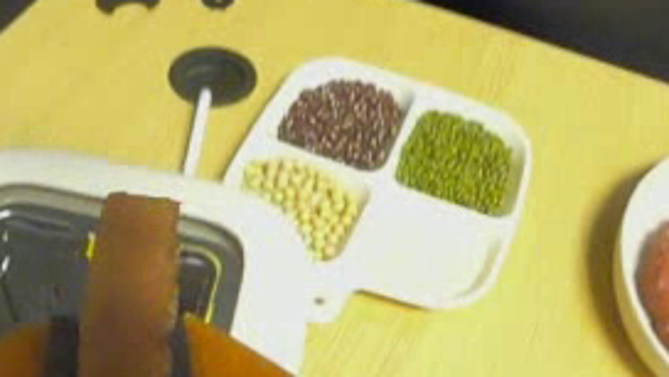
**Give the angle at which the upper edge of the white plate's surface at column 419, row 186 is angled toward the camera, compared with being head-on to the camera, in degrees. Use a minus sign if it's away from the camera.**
-37

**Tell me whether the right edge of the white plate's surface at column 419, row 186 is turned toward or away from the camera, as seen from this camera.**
away

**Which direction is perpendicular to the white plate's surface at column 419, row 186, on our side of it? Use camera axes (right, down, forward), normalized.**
x=0.18, y=-0.58, z=-0.80

